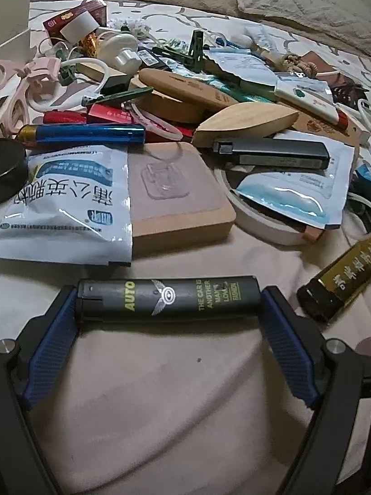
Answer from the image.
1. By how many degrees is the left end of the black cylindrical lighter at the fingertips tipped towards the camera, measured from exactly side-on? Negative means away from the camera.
5
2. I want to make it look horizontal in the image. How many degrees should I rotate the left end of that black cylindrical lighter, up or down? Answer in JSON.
{"turn": "up", "degrees": 3}
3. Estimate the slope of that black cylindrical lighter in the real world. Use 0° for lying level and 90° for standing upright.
4°
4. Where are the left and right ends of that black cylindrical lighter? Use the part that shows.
(76, 301) and (260, 293)
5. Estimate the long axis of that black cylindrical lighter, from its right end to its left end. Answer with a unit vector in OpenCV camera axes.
(-0.99, 0.03, -0.14)
